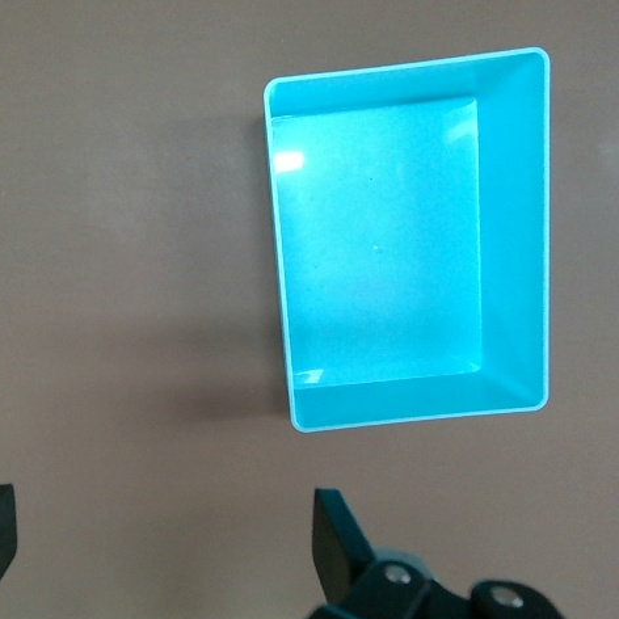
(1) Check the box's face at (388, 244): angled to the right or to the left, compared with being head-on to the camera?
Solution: to the right
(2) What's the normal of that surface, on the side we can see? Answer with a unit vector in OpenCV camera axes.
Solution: x=0.18, y=0.15, z=-0.97
